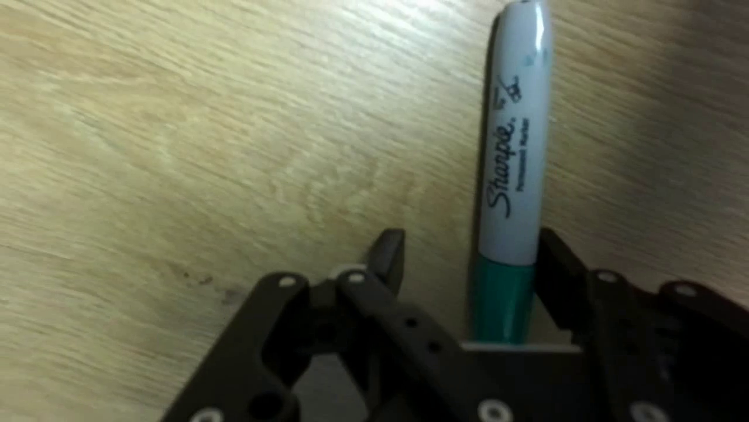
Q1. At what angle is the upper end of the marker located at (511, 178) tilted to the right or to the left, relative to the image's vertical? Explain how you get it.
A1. Ends: upper (525, 0); lower (499, 343)
Result: 4 degrees right

